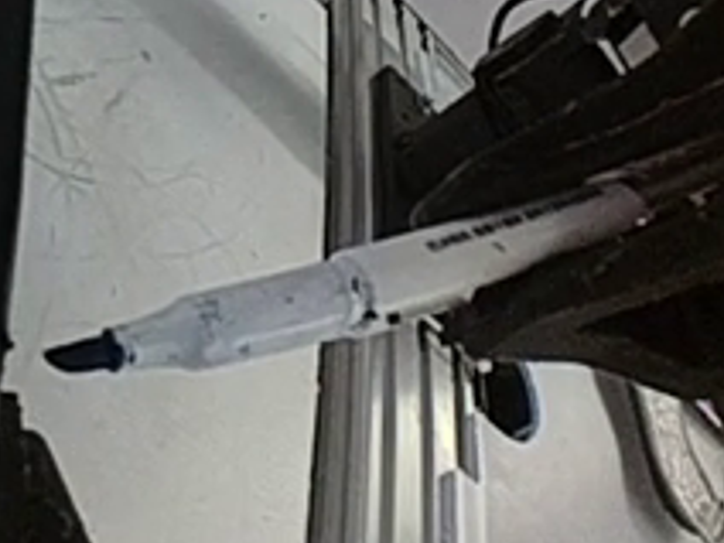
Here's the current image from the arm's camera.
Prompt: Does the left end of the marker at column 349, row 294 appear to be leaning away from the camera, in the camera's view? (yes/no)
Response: No.

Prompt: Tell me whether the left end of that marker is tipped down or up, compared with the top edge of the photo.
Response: Down.

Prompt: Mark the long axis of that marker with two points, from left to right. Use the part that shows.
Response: column 48, row 368 and column 645, row 197

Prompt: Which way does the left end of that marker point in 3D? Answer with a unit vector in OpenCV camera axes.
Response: (-0.81, 0.21, -0.54)

